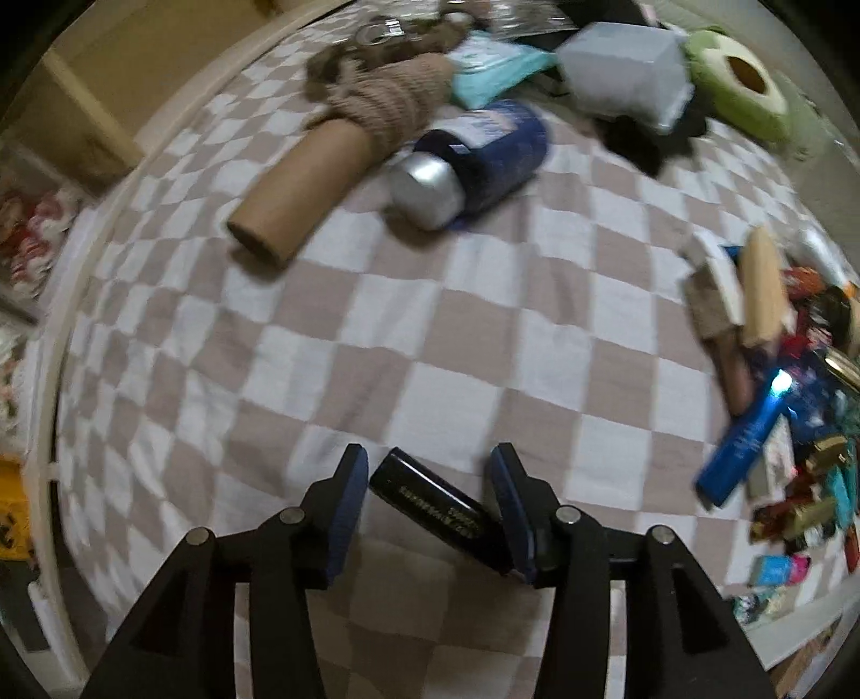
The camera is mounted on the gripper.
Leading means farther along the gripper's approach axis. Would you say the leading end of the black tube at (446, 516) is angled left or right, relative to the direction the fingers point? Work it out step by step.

Ends: left (378, 464); right (517, 563)
Axis, right to left (right, down, forward): x=-0.80, y=-0.54, z=0.27
Fingers: x=-0.02, y=-0.21, z=0.98
Result: left

